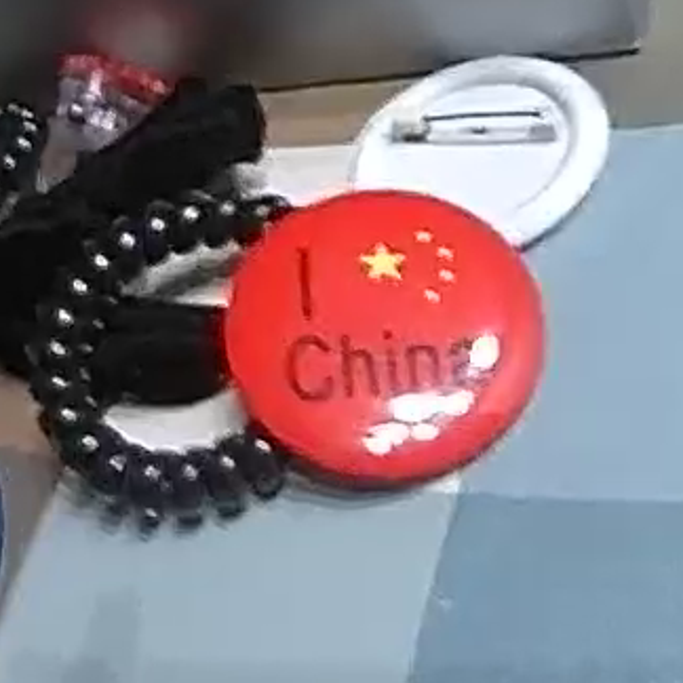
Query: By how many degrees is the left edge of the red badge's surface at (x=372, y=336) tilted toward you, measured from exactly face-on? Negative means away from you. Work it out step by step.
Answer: Normal (right, down, forward): x=-0.10, y=-0.41, z=-0.91
Result: -5
